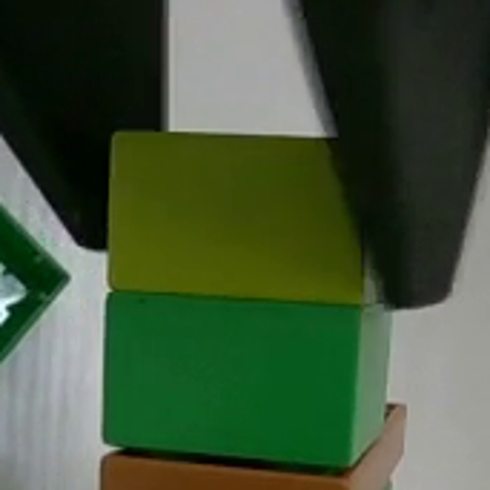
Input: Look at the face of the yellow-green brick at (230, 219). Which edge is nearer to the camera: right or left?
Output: right
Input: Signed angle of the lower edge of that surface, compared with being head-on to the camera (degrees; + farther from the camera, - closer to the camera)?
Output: -4
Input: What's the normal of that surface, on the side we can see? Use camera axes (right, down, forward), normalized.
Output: (-0.24, -0.05, -0.97)
